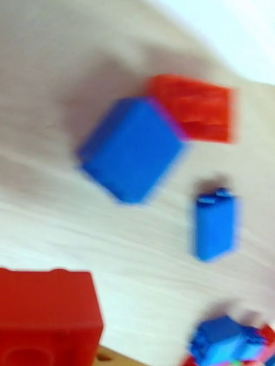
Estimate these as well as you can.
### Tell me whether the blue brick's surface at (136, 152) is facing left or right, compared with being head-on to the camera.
right

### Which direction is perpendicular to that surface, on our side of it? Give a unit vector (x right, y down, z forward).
(0.40, 0.24, -0.88)

